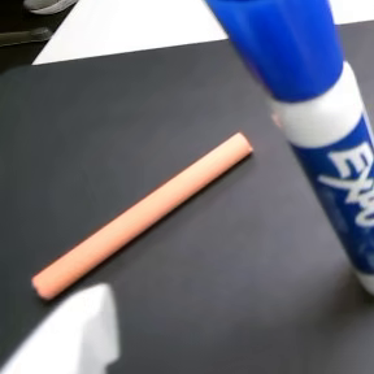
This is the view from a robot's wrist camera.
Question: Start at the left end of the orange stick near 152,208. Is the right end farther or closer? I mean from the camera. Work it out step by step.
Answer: Ends: right 246,139; left 37,292
Axis, left to right (right, down, forward): (0.79, -0.60, -0.09)
Result: Closer.

